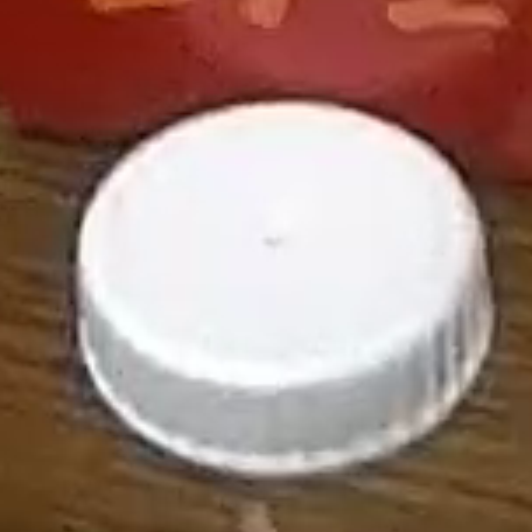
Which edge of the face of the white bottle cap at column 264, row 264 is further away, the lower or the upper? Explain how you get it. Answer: Normal (right, down, forward): [-0.09, -0.65, -0.76]
Result: Upper.
